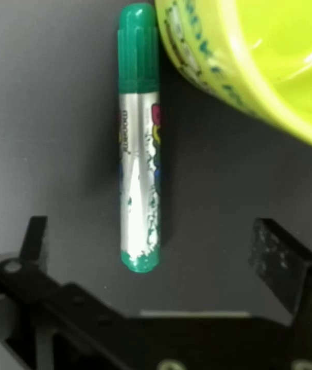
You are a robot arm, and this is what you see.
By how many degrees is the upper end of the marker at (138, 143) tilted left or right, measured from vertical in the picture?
Left by 1°.
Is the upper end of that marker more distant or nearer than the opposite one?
Nearer.
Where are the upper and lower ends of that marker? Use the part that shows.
(135, 3) and (141, 272)
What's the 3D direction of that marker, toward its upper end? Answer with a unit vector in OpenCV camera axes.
[-0.01, -0.95, -0.33]
